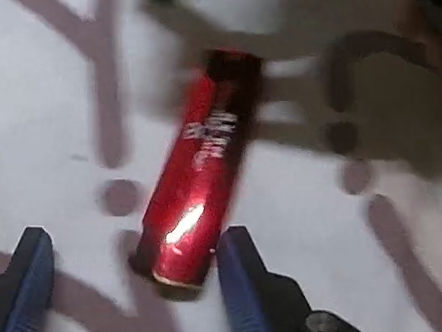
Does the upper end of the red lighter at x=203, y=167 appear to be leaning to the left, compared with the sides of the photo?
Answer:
No.
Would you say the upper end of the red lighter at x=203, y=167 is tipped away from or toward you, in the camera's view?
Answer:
Away.
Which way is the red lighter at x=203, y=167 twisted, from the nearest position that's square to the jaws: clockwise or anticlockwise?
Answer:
Clockwise.
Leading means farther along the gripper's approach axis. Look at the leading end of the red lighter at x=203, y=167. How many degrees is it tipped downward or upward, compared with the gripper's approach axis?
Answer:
Up by 45 degrees.
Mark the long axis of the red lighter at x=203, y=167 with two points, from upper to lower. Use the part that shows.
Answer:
x=238, y=50 and x=163, y=283
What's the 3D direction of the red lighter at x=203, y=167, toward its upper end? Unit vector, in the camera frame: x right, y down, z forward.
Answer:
[0.26, -0.86, 0.45]
